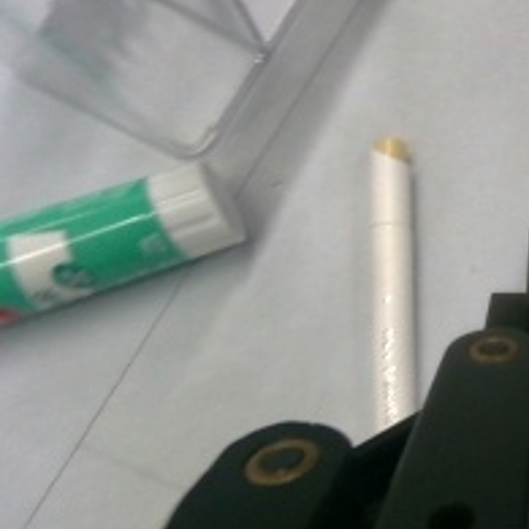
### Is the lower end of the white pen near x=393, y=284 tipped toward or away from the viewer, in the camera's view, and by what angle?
toward the viewer by 8 degrees

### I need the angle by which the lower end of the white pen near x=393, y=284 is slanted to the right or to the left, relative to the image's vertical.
to the right by 2 degrees

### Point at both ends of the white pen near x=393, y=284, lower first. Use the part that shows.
x=398, y=425 and x=389, y=139

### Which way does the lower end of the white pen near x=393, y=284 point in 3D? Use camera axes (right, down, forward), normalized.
(0.00, 0.99, -0.16)

